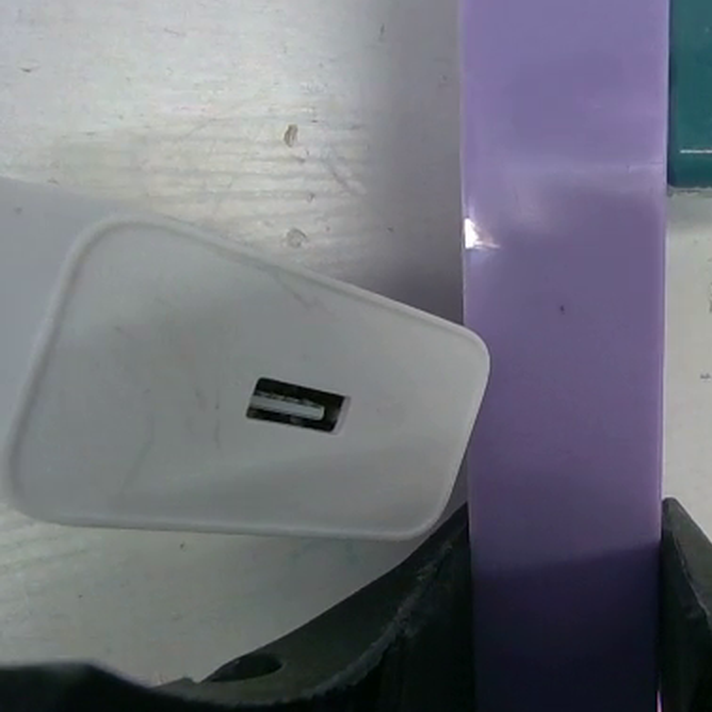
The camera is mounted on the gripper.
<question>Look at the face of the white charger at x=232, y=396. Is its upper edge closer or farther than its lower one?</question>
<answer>Closer.</answer>
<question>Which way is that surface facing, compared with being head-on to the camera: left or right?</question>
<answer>Right.</answer>
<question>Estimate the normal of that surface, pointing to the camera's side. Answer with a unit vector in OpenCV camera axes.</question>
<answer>(0.51, 0.20, -0.84)</answer>
